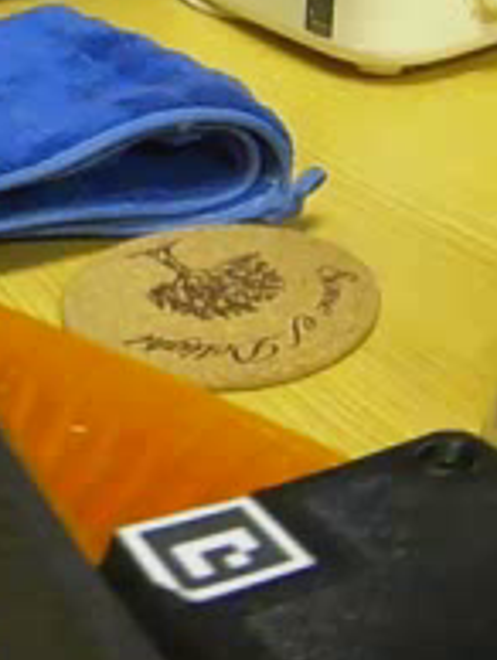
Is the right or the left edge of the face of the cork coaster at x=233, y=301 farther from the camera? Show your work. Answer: Normal (right, down, forward): x=0.10, y=-0.79, z=-0.60
Result: The right edge
